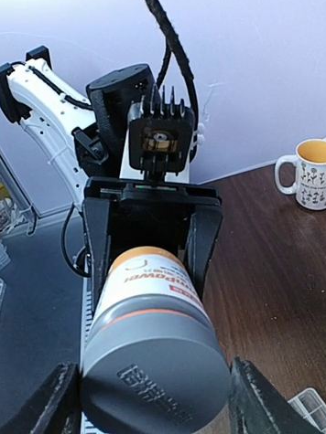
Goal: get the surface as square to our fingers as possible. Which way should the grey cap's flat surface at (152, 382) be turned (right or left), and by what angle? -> Turn it left by 6 deg.
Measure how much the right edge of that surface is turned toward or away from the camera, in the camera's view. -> Away by 7 deg.
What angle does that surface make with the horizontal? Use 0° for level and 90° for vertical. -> 58 deg.
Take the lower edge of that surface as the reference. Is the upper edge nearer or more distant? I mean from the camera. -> Nearer.
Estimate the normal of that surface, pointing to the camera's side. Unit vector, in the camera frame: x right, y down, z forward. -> (0.12, 0.11, -0.99)
